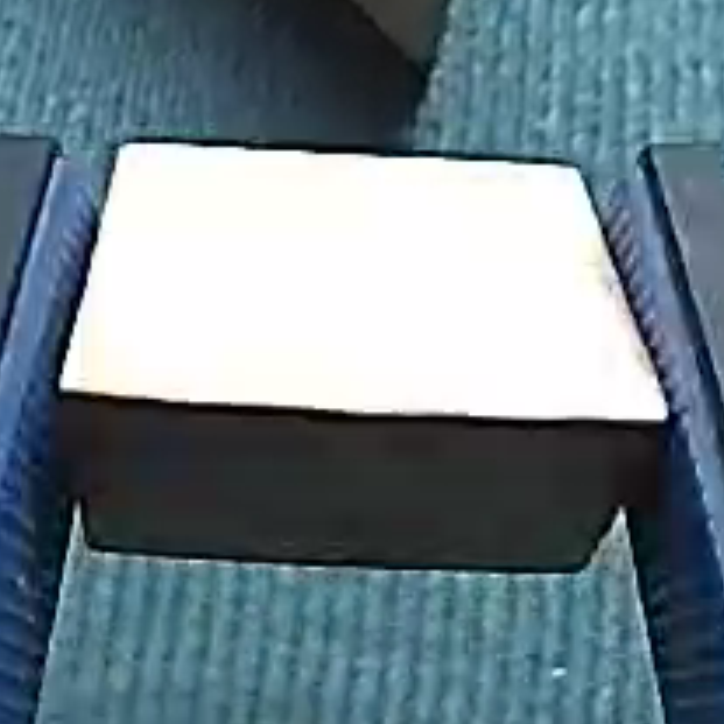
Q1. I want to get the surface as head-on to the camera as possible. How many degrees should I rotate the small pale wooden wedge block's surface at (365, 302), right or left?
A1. Turn it 3 deg left.

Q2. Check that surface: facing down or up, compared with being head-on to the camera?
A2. Up.

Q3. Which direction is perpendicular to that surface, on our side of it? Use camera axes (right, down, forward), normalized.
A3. (0.03, -0.81, -0.59)

